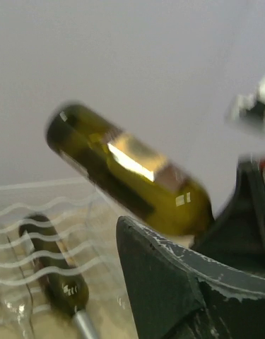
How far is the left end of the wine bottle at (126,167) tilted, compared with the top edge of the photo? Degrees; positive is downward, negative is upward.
-36

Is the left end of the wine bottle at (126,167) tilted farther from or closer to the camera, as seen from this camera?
Farther from the camera

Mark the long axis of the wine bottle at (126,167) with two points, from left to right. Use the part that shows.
(53,114) and (208,226)

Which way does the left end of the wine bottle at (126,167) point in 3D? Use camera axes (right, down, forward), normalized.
x=-0.79, y=-0.58, z=0.20

